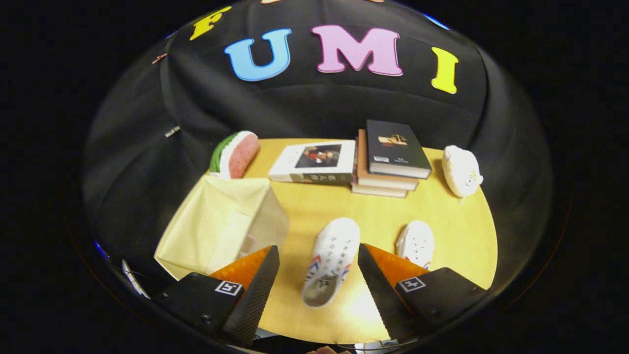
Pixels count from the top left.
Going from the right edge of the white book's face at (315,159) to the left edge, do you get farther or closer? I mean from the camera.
farther
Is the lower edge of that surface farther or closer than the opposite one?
closer
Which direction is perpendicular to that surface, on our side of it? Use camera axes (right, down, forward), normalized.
(-0.27, -0.71, -0.65)
